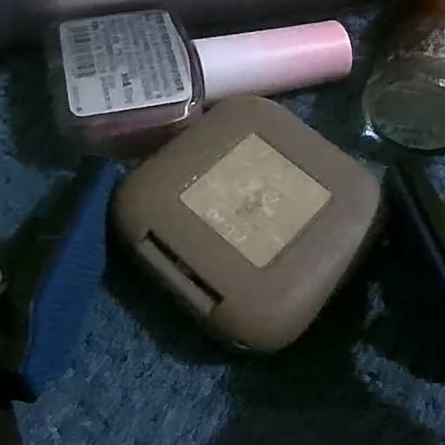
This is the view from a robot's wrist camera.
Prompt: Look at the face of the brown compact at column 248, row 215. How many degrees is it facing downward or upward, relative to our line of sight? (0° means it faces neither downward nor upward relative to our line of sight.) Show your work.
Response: Normal (right, down, forward): [0.05, -0.38, -0.92]
Result: upward by 23 deg

